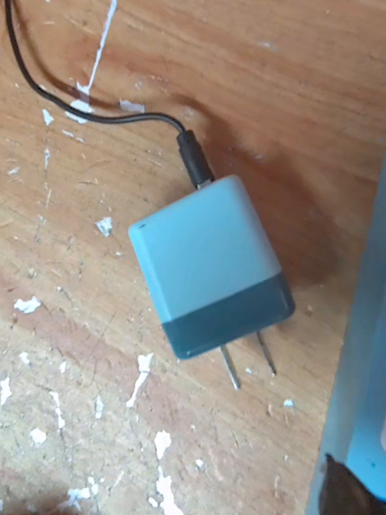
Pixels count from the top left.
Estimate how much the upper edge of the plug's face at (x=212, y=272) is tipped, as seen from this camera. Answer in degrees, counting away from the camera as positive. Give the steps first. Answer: Normal (right, down, forward): x=-0.10, y=0.06, z=-0.99
Result: -5
